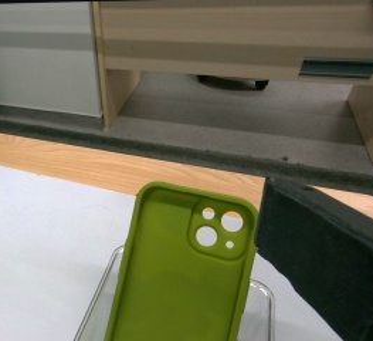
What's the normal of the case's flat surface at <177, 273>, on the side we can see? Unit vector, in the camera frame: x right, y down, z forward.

x=-0.02, y=-0.15, z=-0.99

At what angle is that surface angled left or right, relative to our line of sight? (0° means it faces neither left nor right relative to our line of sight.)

left by 3°

